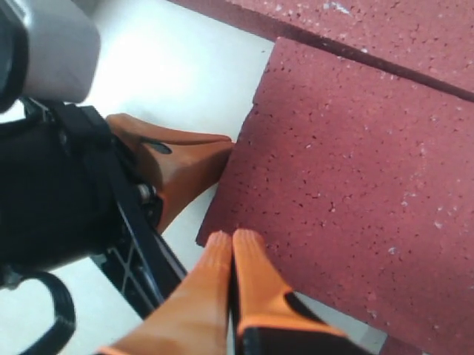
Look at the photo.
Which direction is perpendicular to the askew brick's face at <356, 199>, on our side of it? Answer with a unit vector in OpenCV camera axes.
x=-0.17, y=0.07, z=-0.98

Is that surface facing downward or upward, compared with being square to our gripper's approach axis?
upward

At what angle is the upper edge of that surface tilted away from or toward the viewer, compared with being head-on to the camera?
toward the viewer by 7°

